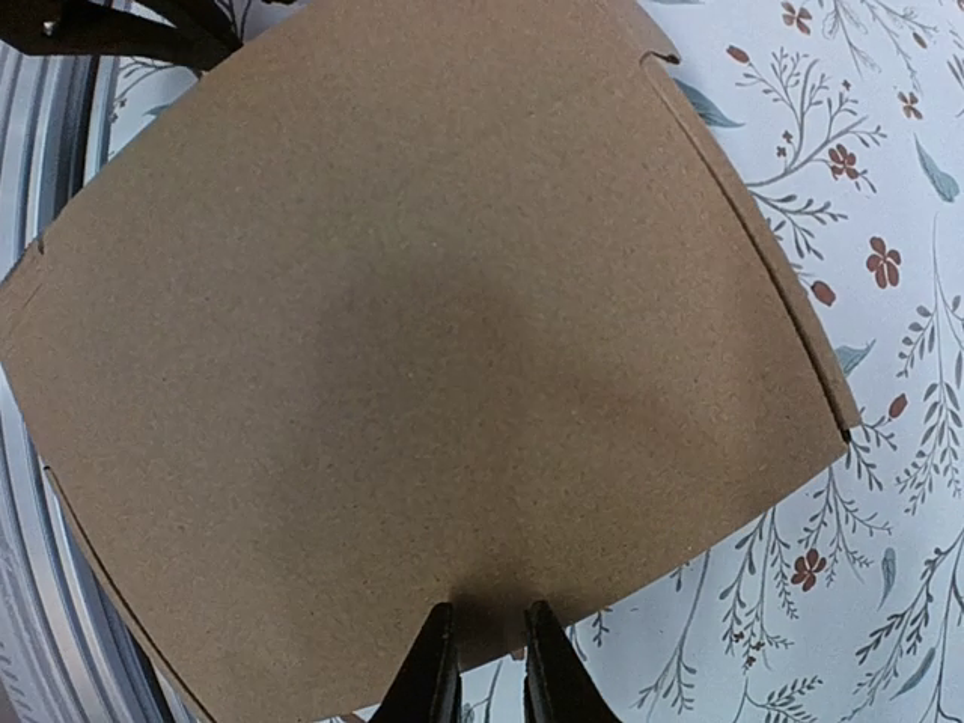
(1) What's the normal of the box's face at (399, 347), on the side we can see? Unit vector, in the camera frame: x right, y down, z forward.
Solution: x=-0.05, y=0.07, z=-1.00
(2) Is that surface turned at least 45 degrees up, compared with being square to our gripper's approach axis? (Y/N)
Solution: N
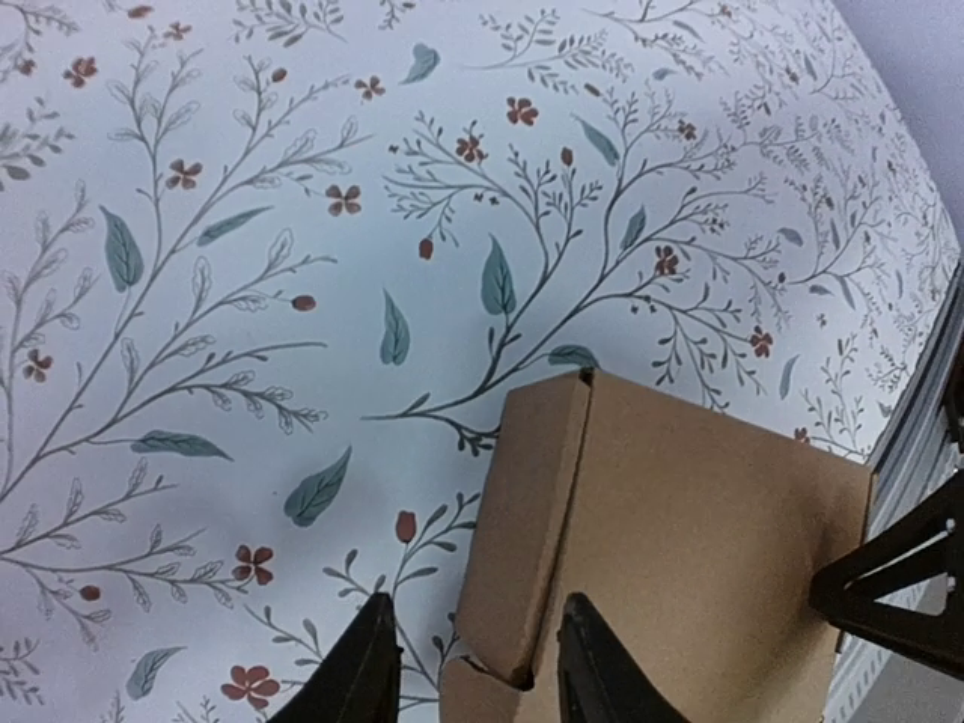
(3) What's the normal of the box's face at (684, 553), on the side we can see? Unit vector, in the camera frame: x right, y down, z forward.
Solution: x=0.35, y=-0.14, z=-0.93
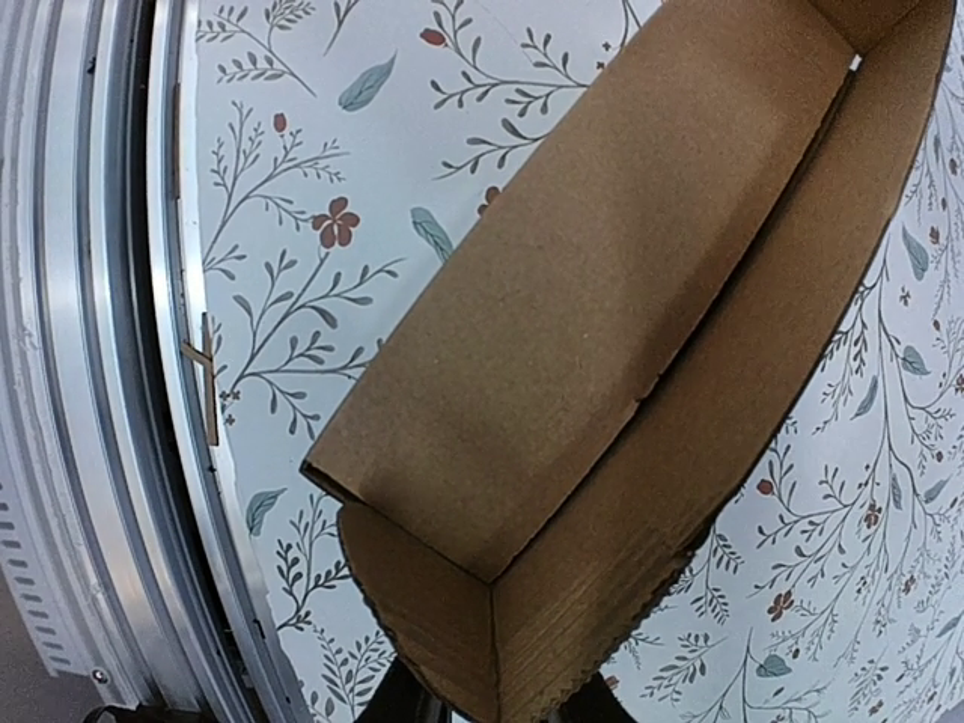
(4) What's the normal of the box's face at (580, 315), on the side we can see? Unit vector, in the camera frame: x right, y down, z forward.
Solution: x=0.05, y=0.11, z=-0.99
